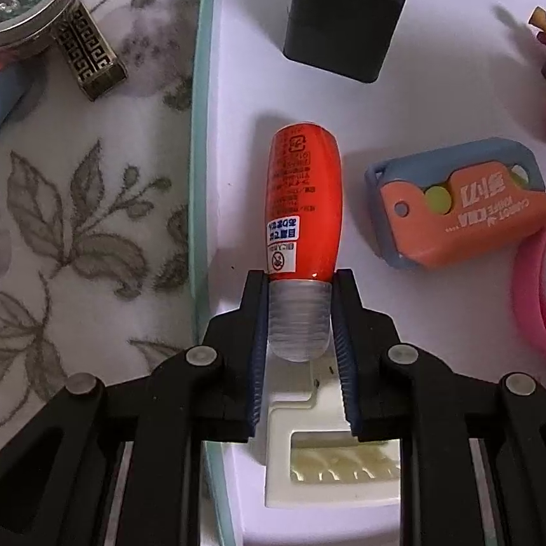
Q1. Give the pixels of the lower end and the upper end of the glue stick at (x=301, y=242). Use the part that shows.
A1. (x=297, y=361) and (x=305, y=122)

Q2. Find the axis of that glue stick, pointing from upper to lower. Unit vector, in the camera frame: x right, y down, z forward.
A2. (-0.04, 1.00, -0.06)

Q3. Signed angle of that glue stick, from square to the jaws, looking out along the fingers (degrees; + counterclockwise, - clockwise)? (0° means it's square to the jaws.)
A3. -2

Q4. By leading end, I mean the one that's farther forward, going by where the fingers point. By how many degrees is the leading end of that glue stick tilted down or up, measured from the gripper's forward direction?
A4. 58° up.

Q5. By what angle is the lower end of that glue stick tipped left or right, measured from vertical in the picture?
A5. 2° left.

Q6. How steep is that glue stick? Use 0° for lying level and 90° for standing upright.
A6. 0°.

